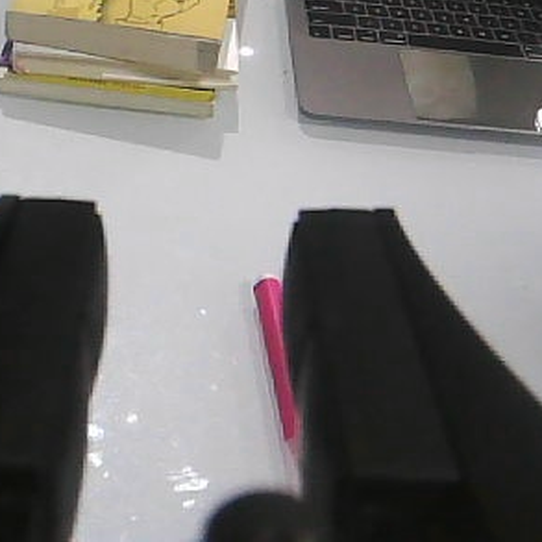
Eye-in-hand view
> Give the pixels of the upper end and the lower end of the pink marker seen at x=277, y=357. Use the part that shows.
x=264, y=276 and x=292, y=443
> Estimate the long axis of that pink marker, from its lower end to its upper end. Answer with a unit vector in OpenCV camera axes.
x=-0.14, y=-0.79, z=0.59
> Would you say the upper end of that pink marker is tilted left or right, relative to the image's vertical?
left
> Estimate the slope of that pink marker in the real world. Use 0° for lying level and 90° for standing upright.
0°
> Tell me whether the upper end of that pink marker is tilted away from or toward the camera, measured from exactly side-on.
away
